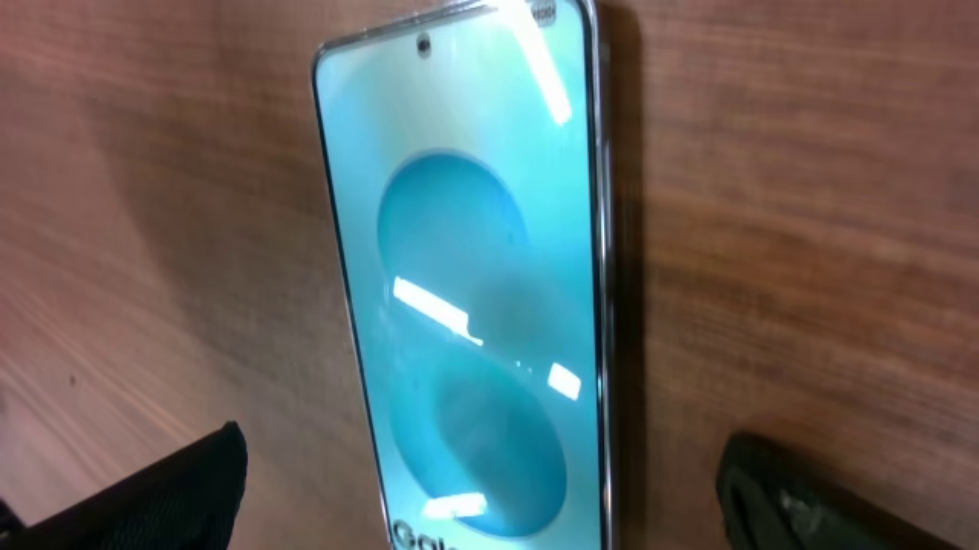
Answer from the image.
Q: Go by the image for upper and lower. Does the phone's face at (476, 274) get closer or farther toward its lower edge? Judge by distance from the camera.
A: Farther
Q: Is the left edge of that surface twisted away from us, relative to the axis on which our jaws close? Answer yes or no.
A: Yes
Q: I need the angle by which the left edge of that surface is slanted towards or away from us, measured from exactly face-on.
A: 33 degrees away
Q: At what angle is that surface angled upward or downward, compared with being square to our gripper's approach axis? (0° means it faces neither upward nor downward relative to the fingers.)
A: 7 degrees up
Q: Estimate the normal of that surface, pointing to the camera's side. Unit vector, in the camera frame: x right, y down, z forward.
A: [-0.51, 0.26, -0.82]
